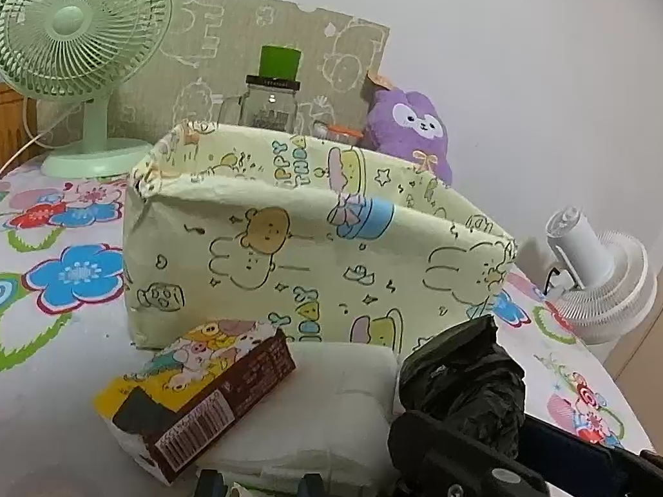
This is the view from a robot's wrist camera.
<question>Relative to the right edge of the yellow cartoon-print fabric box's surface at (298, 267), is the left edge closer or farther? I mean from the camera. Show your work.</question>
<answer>Normal (right, down, forward): (0.20, 0.49, -0.85)
Result: closer</answer>
